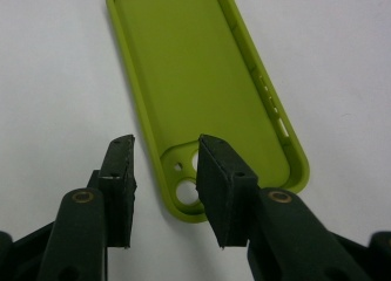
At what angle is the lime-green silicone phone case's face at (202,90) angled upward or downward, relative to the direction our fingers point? 33 degrees up
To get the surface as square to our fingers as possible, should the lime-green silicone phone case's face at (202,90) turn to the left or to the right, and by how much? Turn it 2 degrees left
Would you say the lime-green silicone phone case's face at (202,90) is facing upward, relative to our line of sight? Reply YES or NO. YES
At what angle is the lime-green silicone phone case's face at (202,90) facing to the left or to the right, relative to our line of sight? 16 degrees right
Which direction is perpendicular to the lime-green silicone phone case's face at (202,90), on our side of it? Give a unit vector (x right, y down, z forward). (0.22, -0.27, -0.93)
